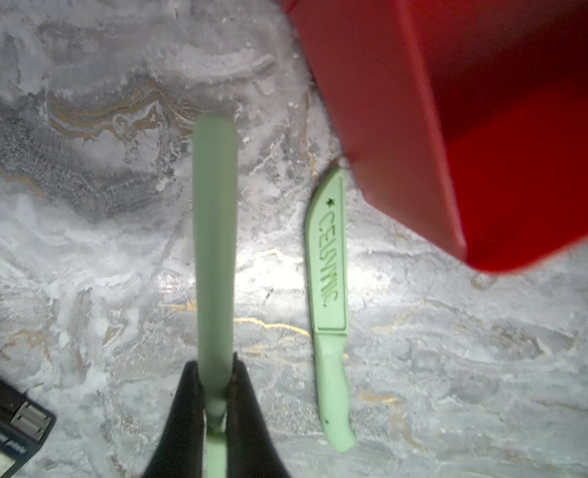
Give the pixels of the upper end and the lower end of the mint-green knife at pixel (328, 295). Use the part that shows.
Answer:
(325, 168) and (332, 449)
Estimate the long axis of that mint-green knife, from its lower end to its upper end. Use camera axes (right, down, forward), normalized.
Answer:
(-0.06, -0.93, -0.37)
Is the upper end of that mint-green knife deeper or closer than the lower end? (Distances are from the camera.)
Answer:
closer
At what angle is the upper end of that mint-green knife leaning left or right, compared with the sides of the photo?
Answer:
left by 2 degrees
